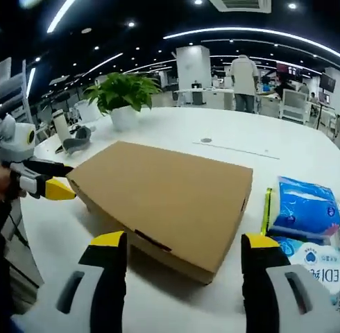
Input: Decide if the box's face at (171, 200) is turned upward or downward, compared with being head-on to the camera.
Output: Upward
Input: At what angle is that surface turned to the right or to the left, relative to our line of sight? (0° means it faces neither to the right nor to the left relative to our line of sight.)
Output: To the left by 11°
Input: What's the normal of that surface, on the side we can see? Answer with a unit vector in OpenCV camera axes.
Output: (-0.15, -0.83, -0.54)
